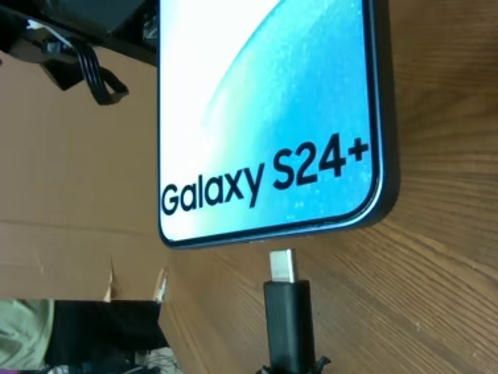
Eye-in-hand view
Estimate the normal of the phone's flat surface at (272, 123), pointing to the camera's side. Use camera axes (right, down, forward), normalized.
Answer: x=-0.72, y=-0.14, z=-0.68
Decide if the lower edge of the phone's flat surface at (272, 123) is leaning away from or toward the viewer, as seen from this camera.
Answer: Toward
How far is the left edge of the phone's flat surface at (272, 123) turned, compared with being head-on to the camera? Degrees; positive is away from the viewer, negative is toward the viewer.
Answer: 45
